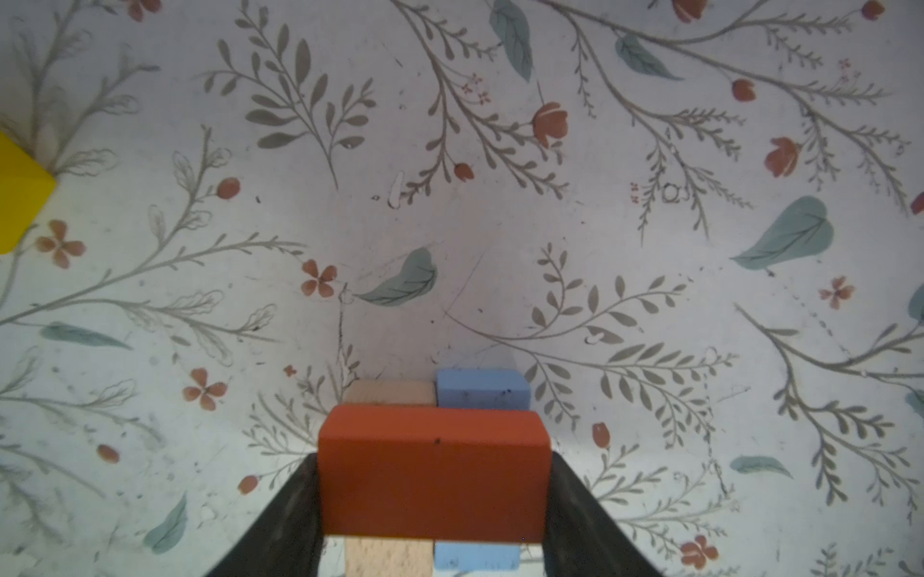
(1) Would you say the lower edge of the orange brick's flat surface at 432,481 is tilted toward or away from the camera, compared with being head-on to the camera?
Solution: away
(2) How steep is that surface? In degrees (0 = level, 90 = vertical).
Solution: 2 degrees
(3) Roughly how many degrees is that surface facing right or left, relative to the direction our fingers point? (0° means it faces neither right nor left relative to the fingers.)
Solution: 2 degrees left
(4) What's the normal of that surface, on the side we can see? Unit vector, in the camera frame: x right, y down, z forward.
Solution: (0.06, 0.16, -0.99)
